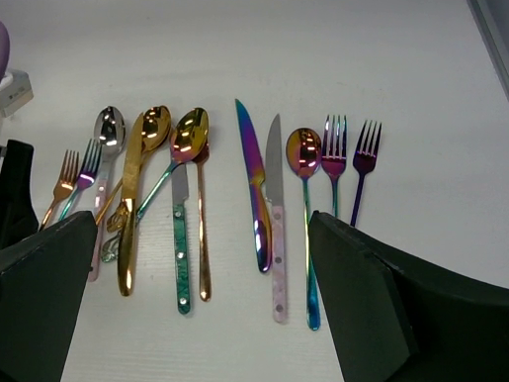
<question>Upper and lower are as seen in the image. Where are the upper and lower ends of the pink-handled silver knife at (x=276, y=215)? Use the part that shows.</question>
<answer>(x=271, y=114) and (x=281, y=322)</answer>
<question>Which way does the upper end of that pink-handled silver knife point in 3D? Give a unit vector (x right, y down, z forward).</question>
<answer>x=-0.01, y=-0.91, z=0.41</answer>
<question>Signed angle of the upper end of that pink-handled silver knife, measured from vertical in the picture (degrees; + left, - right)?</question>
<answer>3</answer>
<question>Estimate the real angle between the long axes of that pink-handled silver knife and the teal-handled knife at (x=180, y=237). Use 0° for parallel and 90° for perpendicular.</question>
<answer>7 deg.</answer>
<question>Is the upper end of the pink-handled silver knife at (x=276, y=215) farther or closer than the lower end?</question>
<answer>Farther.</answer>
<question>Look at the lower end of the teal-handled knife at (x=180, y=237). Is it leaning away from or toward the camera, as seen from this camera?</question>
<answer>Toward the camera.</answer>
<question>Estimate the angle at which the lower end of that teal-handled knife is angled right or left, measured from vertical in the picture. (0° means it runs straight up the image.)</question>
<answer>Right by 2 deg.</answer>
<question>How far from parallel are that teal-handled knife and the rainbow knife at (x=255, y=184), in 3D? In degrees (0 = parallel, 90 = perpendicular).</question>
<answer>1 deg.</answer>
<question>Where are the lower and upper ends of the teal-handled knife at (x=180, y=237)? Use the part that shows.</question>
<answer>(x=183, y=314) and (x=177, y=164)</answer>
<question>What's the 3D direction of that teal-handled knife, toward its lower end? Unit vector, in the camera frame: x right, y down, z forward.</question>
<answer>x=0.12, y=0.89, z=-0.43</answer>
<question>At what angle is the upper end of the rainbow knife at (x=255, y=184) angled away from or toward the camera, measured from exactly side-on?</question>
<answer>Away from the camera by 26 deg.</answer>
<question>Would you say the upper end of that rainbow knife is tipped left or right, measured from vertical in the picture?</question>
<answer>Left.</answer>
